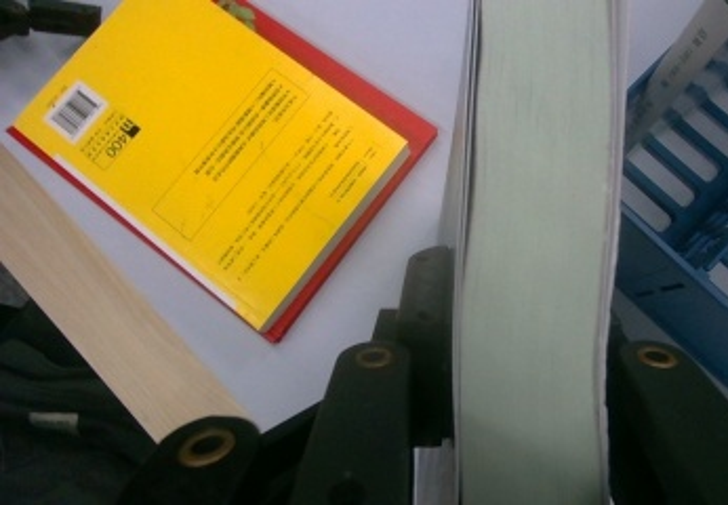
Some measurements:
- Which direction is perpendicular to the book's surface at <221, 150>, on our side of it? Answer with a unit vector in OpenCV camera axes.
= [-0.22, -0.14, -0.97]
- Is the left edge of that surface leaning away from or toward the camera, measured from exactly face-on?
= away
